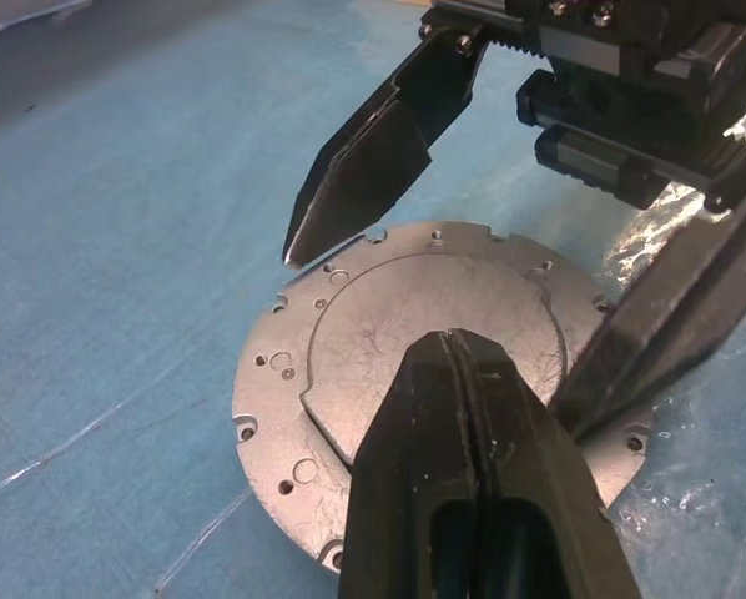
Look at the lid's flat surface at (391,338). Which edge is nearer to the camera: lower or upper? The lower edge
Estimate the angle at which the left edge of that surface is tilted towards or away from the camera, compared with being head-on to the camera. 9° away from the camera
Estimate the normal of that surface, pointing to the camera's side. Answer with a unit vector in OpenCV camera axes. x=-0.16, y=-0.60, z=-0.78
